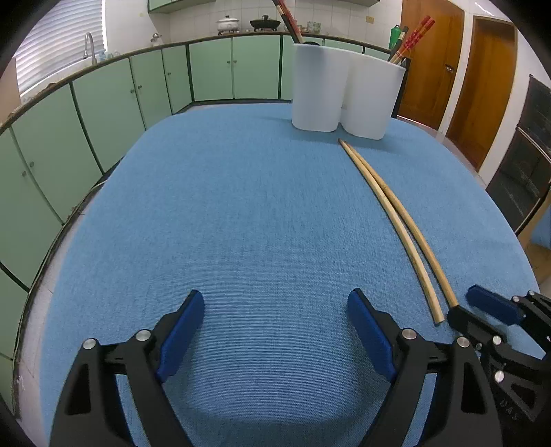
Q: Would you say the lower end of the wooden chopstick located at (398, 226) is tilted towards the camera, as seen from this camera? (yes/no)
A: yes
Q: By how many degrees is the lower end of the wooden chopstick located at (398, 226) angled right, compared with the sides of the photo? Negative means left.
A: 29
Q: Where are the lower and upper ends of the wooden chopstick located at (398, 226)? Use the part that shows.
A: (440, 322) and (339, 138)
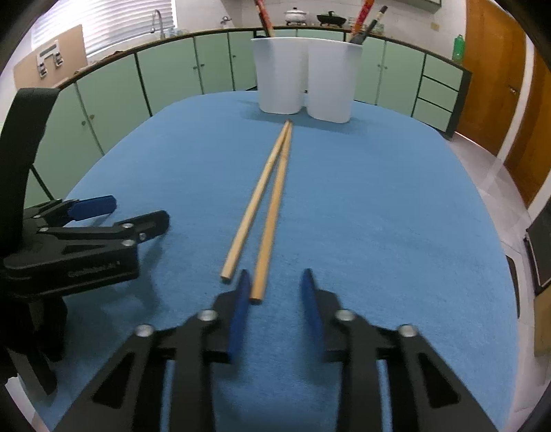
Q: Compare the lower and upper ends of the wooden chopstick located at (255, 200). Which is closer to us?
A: lower
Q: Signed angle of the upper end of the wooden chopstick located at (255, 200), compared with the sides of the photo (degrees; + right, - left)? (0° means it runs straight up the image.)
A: 22
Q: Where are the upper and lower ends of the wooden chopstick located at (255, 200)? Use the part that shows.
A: (289, 120) and (224, 281)
